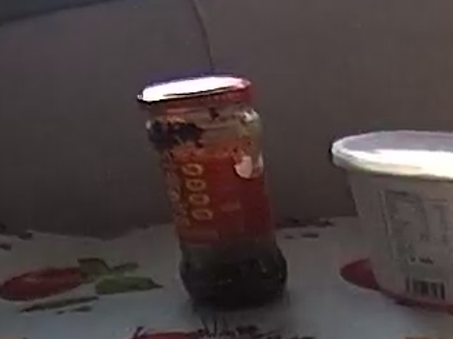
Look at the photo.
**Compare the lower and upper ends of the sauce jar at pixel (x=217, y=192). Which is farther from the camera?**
lower

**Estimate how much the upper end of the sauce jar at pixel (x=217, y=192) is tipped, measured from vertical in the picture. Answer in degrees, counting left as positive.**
12

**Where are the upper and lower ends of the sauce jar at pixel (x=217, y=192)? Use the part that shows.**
(x=189, y=78) and (x=239, y=307)

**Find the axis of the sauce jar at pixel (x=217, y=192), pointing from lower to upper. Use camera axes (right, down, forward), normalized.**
[-0.16, -0.97, -0.21]

